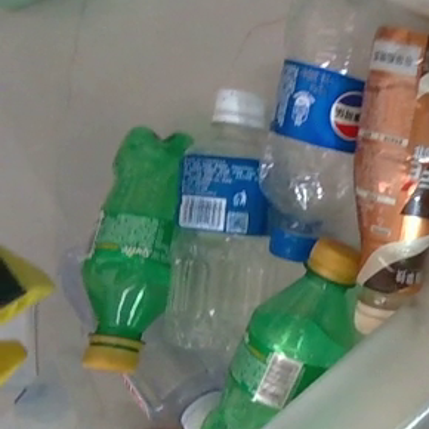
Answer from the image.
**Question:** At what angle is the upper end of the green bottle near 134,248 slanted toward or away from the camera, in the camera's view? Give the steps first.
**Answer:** Ends: upper 153,128; lower 115,371
Axis, lower to upper (right, down, forward): (0.13, -0.97, 0.19)
Result: away from the camera by 7°

